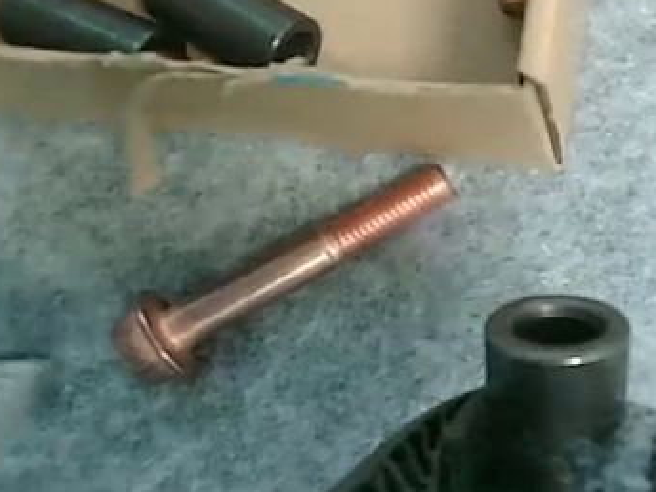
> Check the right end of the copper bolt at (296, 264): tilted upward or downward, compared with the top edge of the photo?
Upward
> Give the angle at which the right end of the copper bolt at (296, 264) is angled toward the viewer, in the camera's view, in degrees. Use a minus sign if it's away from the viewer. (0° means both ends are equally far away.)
8
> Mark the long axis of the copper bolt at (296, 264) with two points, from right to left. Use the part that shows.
(448, 179) and (124, 361)
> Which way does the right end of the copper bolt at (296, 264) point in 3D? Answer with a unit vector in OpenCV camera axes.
x=0.86, y=-0.51, z=-0.09
